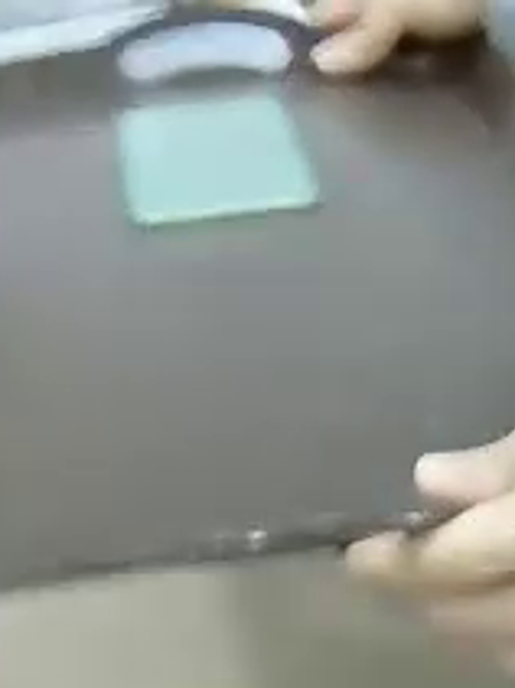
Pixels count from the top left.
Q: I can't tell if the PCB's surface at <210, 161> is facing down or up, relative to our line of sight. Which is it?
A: Up.
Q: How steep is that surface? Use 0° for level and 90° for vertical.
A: 3 degrees.
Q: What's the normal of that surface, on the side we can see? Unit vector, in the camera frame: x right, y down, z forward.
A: [-0.04, -0.80, -0.60]
